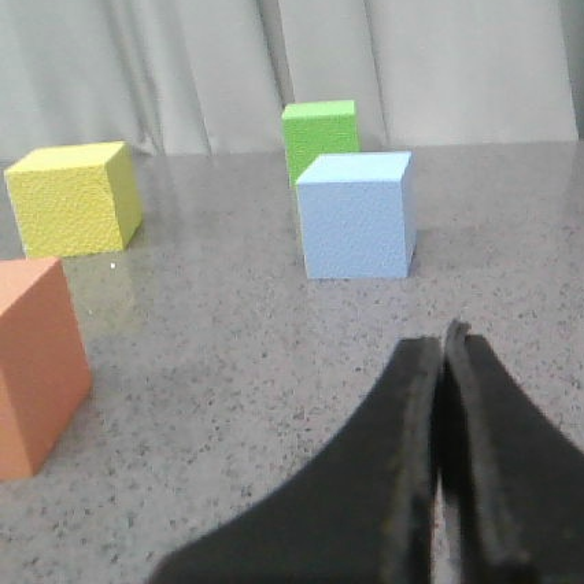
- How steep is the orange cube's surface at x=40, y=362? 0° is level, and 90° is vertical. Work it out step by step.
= Normal (right, down, forward): [0.99, -0.07, -0.15]
Up: [-0.13, -0.90, -0.42]
Result: 90°.
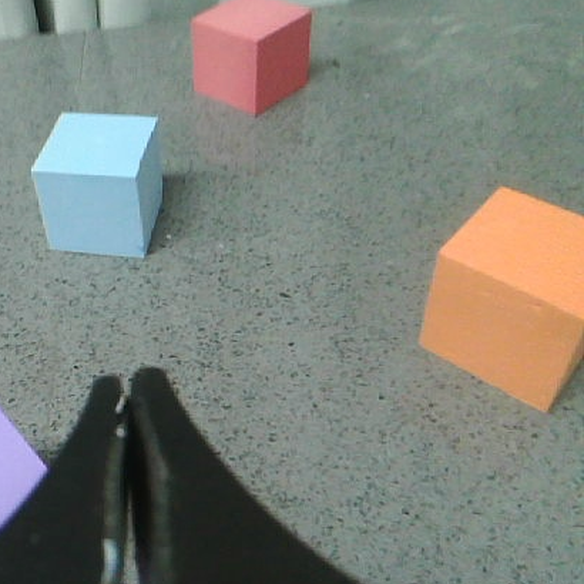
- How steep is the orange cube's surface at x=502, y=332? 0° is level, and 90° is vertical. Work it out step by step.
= Normal (right, down, forward): [-0.59, 0.57, -0.58]
Up: [0.06, -0.69, -0.72]
Result: 89°.
